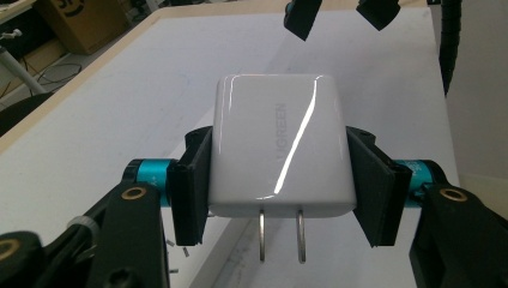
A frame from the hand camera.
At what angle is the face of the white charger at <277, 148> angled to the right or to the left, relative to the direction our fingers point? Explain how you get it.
Normal (right, down, forward): (-0.04, -0.42, -0.91)
Fingers: (0.00, -0.30, 0.95)
Result: To the left by 3°.
